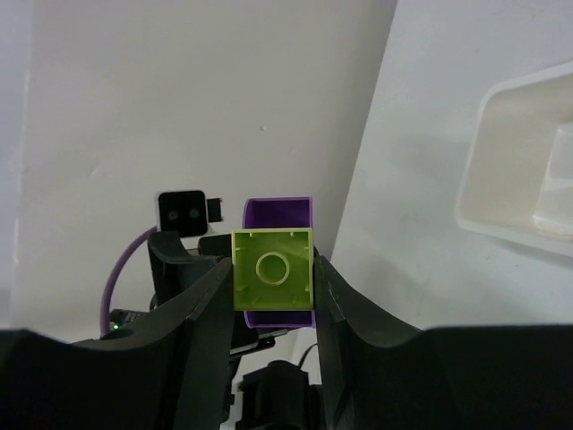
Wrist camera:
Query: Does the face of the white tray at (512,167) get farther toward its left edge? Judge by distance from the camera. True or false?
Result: False
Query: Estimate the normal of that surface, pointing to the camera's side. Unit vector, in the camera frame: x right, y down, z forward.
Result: x=0.09, y=0.15, z=-0.98
